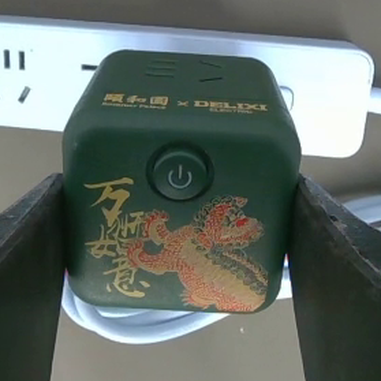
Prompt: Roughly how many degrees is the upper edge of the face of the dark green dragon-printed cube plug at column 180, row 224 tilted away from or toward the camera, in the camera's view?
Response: toward by 30°

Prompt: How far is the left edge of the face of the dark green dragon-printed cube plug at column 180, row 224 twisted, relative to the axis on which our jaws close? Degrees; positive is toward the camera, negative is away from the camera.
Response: 0

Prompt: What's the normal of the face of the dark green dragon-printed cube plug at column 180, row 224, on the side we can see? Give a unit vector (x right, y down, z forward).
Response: x=0.00, y=0.44, z=-0.90

